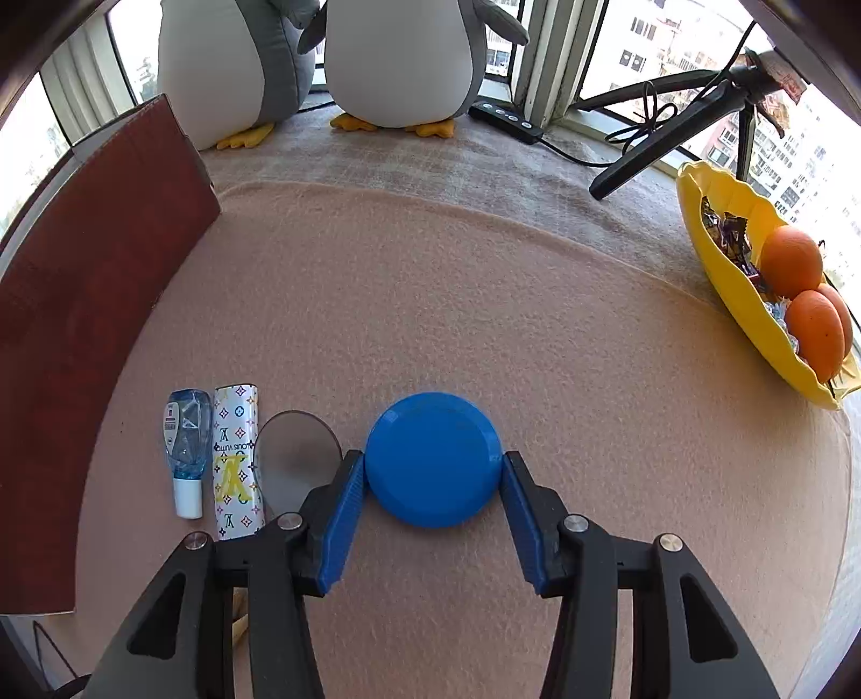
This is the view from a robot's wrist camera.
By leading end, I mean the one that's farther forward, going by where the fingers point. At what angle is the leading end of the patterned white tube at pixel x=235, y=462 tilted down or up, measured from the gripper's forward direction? 54 deg up
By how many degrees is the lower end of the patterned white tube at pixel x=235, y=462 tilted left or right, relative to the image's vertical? 2 deg right
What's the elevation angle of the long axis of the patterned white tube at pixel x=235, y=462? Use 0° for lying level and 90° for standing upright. 0 deg
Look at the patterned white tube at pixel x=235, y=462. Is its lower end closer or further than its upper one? closer
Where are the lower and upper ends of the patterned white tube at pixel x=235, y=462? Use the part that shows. x=242, y=540 and x=235, y=383
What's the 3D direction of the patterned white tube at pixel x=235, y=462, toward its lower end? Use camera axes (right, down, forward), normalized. x=0.16, y=0.89, z=-0.42
